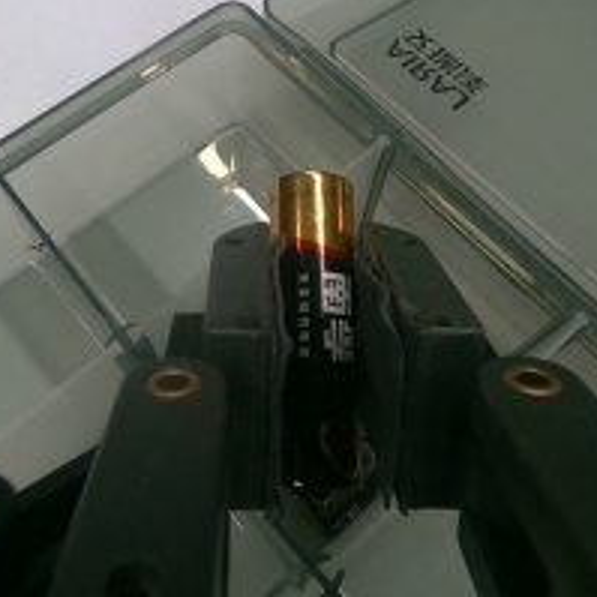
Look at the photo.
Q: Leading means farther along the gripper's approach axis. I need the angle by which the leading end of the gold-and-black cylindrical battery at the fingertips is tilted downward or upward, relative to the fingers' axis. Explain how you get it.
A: Ends: upper <305, 172>; lower <327, 493>
Axis, lower to upper (right, down, forward): (-0.06, -0.97, 0.23)
Fingers: (-0.06, -0.40, 0.92)
Result: upward by 53°
